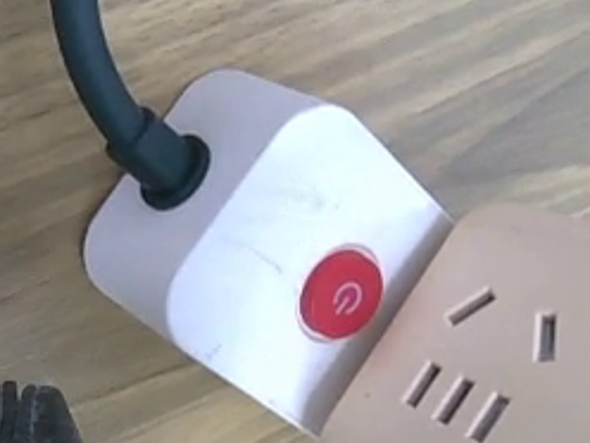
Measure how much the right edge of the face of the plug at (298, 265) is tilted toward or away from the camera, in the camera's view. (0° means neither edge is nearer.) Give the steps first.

Normal (right, down, forward): x=0.55, y=0.25, z=-0.80
Result: Away by 35 deg

